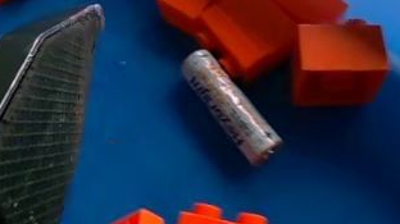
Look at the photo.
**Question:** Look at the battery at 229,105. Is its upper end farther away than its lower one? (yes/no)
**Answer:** Yes

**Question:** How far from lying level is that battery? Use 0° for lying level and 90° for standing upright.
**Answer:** 1 deg

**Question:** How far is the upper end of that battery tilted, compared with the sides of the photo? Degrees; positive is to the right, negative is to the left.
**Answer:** -37

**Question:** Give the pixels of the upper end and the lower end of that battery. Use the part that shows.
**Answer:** 190,54 and 268,157

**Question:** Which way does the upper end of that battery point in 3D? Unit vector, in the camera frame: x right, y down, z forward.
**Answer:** x=-0.55, y=-0.76, z=0.35

